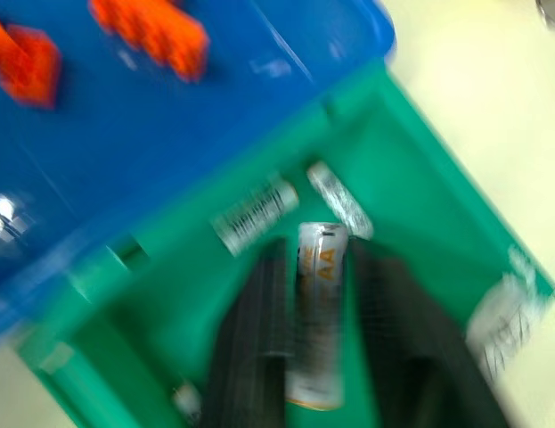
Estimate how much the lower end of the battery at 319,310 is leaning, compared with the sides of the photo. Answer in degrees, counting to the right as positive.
-1

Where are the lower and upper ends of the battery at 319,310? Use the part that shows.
317,410 and 320,222

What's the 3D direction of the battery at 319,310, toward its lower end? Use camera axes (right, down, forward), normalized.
(-0.05, 0.97, -0.24)

